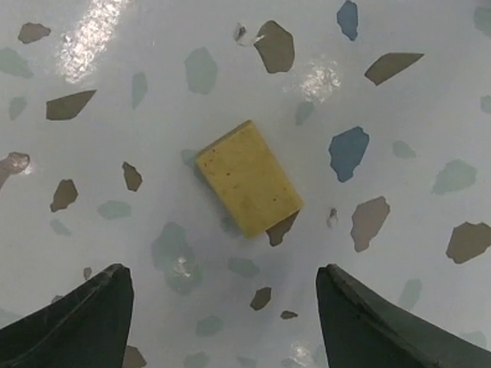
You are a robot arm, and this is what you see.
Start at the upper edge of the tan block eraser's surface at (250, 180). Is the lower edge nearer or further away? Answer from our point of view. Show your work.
Normal (right, down, forward): x=0.05, y=0.22, z=-0.97
Result: further away

